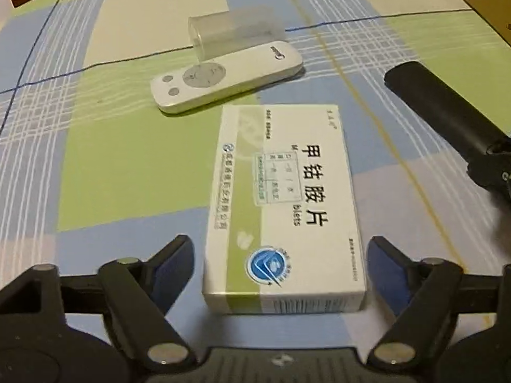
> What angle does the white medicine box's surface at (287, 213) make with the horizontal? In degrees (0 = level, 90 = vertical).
1°
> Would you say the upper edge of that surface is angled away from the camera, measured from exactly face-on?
yes
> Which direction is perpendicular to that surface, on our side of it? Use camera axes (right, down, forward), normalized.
(-0.04, -0.58, -0.82)
